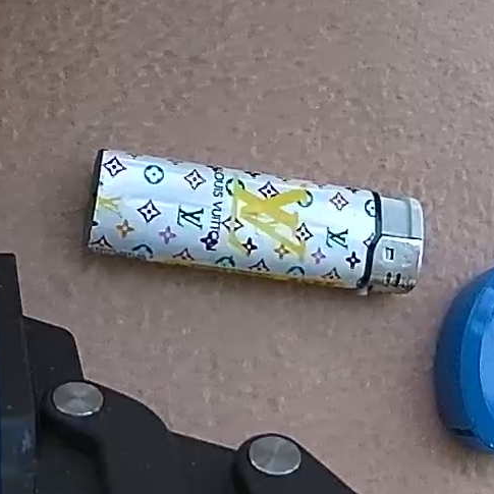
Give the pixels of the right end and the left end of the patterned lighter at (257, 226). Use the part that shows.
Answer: (422, 252) and (90, 196)
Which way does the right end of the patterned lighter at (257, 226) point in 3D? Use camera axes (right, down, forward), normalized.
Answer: [0.94, 0.16, 0.30]
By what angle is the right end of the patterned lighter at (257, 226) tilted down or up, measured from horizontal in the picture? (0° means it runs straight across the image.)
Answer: Down by 10 degrees
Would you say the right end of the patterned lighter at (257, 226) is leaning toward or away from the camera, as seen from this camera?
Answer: Away from the camera
